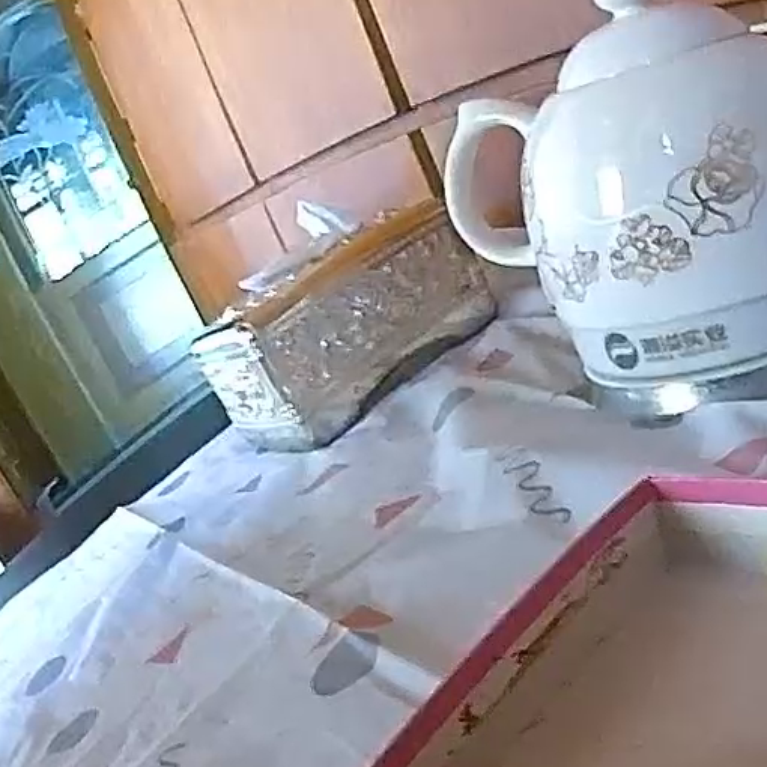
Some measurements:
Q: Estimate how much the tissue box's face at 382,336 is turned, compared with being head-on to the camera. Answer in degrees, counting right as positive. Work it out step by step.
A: Normal (right, down, forward): (0.45, -0.02, -0.89)
Result: 27
